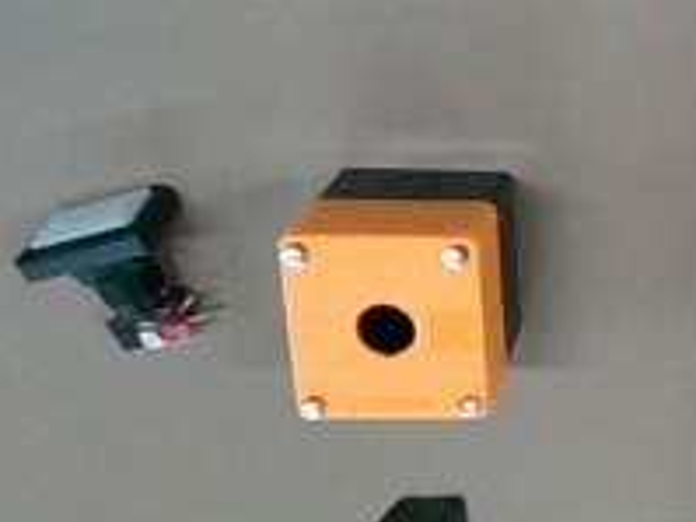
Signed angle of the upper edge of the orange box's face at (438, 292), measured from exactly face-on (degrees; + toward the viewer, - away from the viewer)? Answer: 28
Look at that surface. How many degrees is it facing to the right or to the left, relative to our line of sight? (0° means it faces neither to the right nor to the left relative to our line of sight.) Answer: to the left by 16°
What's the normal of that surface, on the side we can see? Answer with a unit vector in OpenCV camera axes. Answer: [-0.30, 0.44, -0.85]
